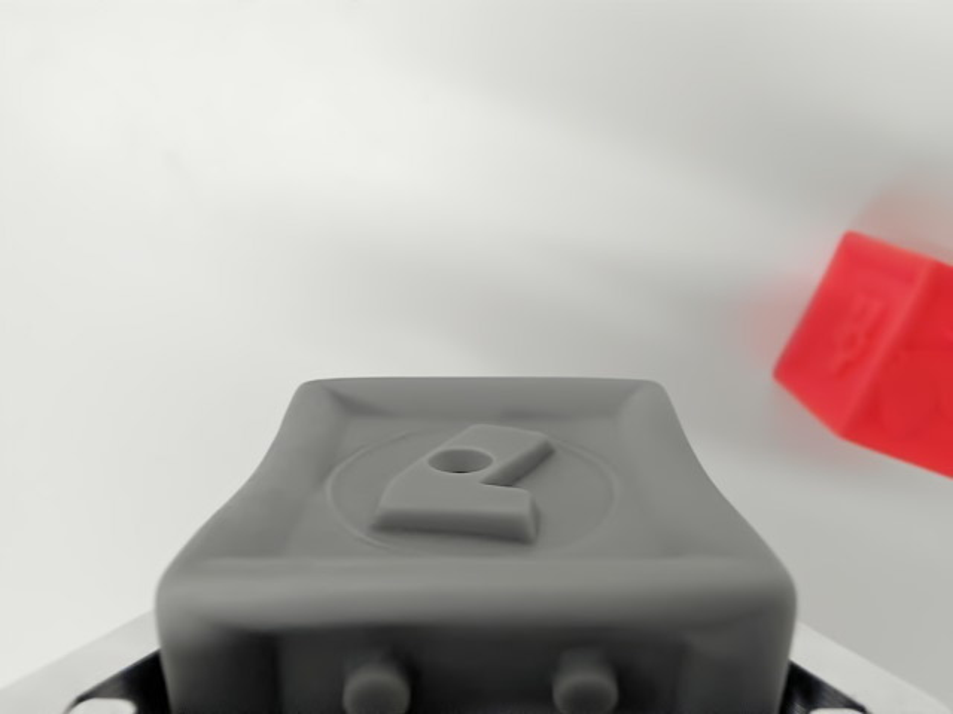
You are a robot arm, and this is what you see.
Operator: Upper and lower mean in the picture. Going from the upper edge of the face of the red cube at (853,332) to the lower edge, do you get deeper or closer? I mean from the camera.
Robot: closer
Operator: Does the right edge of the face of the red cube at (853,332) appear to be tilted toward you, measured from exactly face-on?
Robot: yes
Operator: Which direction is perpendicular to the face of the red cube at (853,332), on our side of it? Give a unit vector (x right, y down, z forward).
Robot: [-0.94, -0.34, -0.09]
